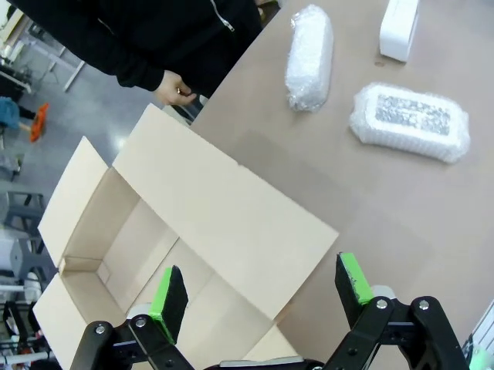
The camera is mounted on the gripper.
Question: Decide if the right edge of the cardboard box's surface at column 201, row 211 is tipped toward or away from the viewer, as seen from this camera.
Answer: Toward.

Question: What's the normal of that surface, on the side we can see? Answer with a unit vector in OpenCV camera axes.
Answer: [-0.37, -0.20, -0.91]

